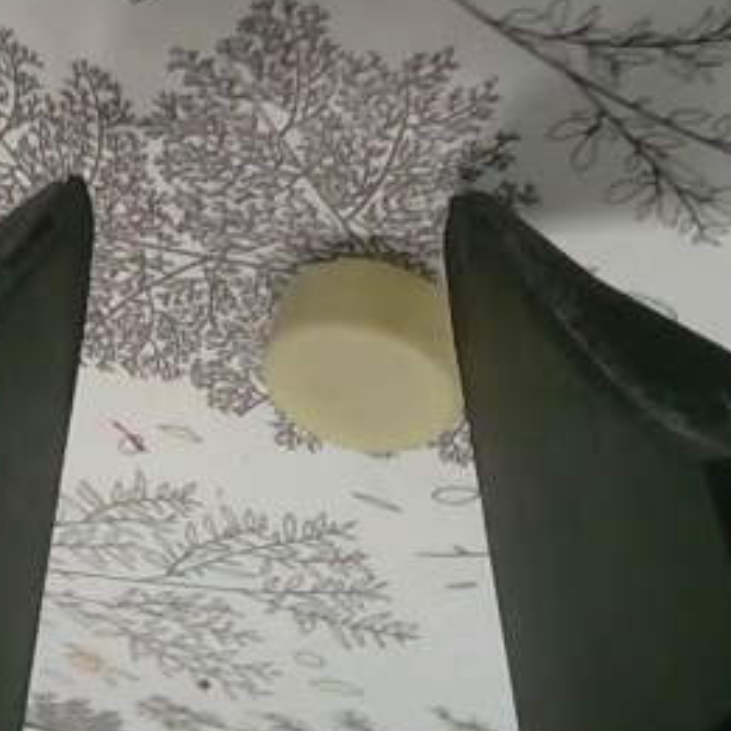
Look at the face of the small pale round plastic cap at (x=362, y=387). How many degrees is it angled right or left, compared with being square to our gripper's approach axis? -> left by 19 deg
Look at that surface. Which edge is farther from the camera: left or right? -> left
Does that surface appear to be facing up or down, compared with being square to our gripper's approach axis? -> up
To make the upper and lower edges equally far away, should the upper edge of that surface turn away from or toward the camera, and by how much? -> turn it away from the camera by 50 deg
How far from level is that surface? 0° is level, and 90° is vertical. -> 4 deg
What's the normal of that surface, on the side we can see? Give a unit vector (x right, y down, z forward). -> (-0.26, 0.73, -0.63)
